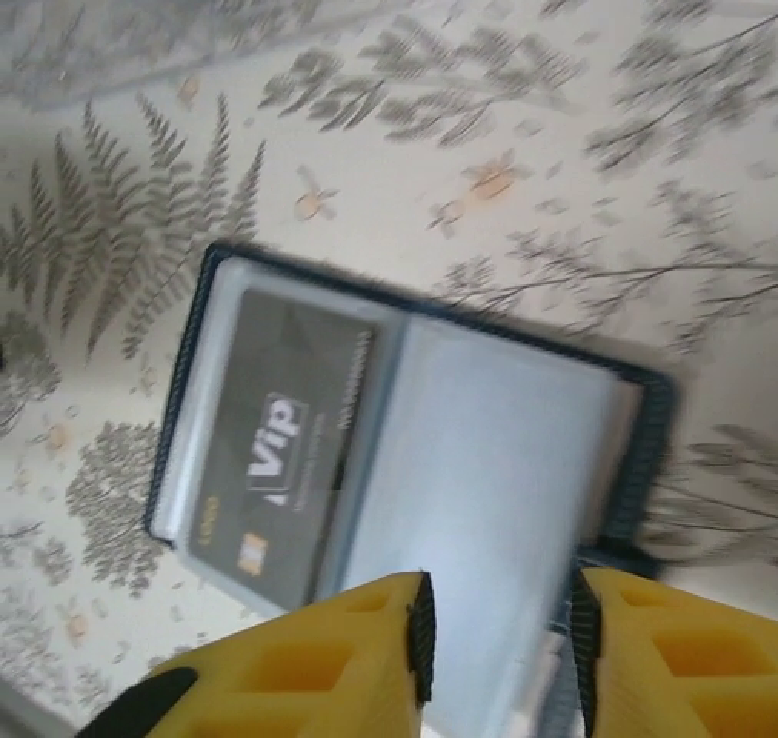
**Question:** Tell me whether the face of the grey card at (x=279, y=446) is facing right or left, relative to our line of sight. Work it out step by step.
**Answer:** Normal (right, down, forward): [-0.55, -0.04, -0.83]
Result: Left

